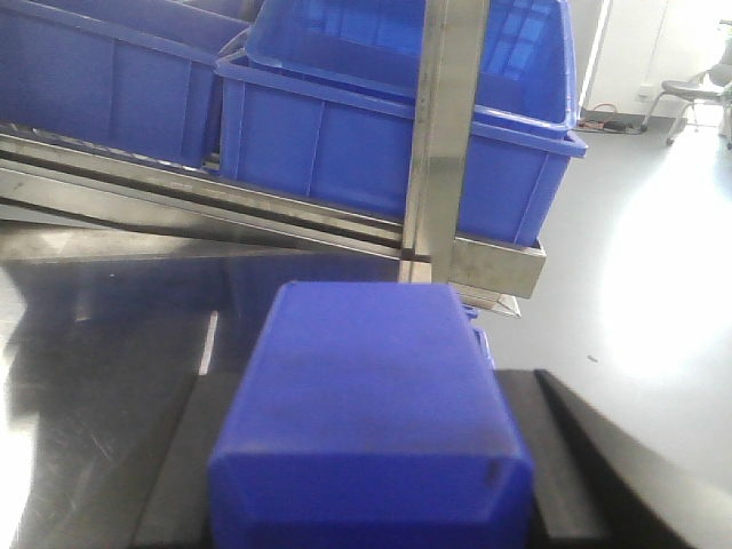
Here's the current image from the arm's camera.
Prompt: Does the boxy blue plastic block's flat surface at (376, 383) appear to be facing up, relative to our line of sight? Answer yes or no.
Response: yes

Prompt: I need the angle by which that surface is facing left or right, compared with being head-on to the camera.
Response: 3 deg left

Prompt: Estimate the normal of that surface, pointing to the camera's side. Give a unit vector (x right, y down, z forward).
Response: (-0.03, -0.92, -0.38)

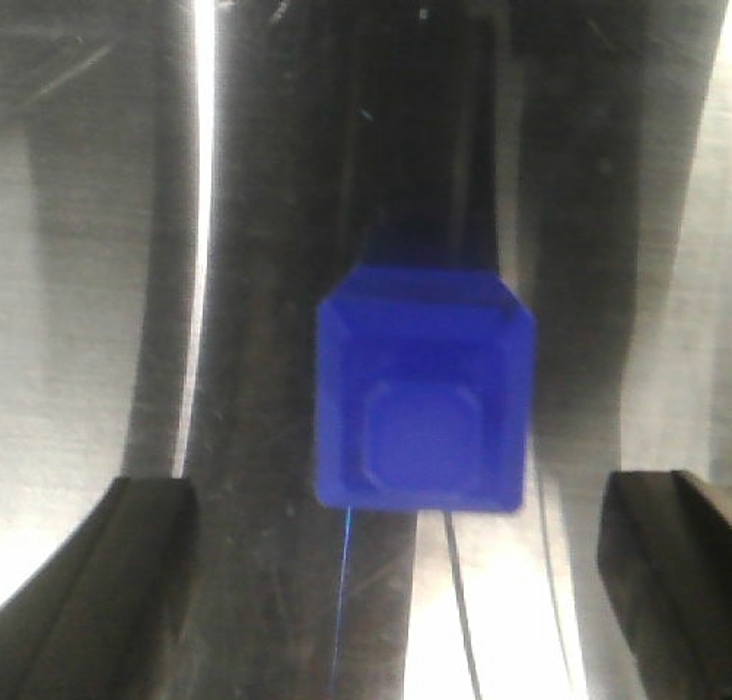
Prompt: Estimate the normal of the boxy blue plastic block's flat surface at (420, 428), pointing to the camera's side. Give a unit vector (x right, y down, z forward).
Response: (-0.08, 0.17, -0.98)

